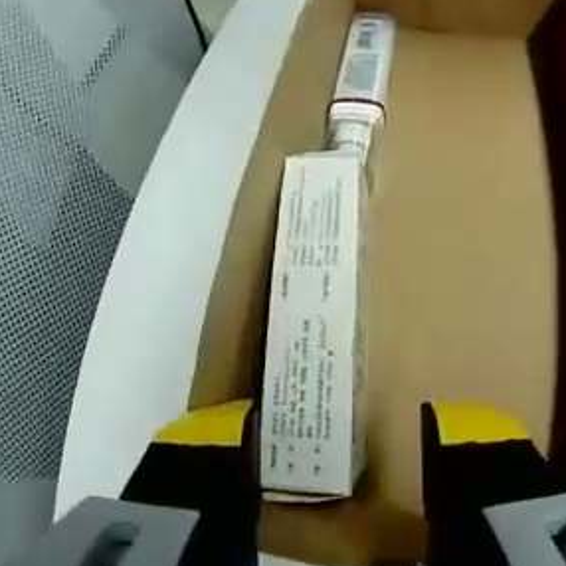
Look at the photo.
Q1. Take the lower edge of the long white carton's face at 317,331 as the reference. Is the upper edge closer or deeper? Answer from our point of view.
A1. deeper

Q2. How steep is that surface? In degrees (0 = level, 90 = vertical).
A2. 3 degrees

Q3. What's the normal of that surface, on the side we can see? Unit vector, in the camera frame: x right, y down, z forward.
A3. (-0.20, -0.30, -0.93)

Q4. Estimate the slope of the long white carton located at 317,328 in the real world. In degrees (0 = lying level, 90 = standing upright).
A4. 2 degrees

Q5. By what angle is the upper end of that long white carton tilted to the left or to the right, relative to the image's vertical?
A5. 3 degrees to the right

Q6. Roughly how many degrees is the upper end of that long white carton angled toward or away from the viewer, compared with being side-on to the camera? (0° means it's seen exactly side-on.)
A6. 13 degrees away from the viewer

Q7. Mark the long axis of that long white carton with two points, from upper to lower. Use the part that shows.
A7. 327,153 and 310,500

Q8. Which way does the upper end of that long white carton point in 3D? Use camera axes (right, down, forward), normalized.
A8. (0.08, -0.96, 0.28)

